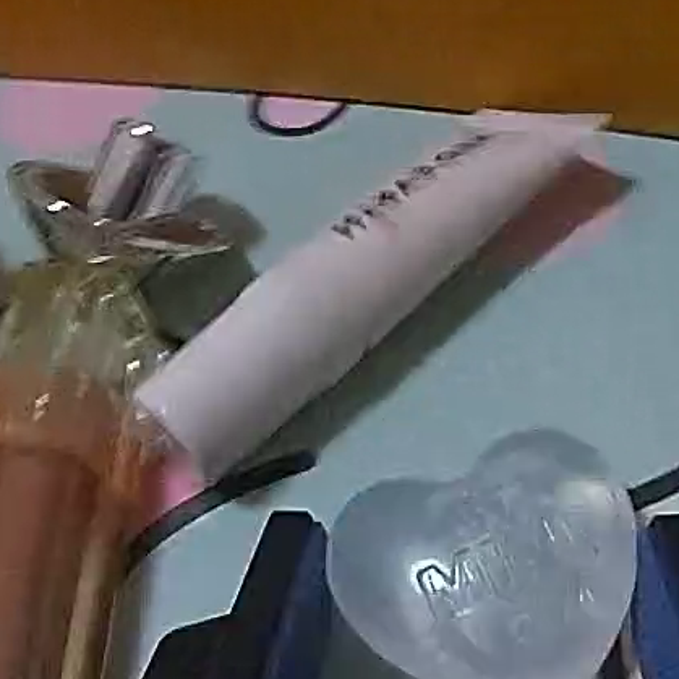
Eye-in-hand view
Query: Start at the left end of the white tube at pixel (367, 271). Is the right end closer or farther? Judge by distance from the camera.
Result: farther
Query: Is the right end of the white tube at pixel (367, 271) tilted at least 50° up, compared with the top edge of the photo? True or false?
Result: false
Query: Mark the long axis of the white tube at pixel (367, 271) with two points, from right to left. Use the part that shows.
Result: (572, 102) and (165, 442)
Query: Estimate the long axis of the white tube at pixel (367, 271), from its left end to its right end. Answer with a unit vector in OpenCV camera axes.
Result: [0.70, -0.61, 0.36]
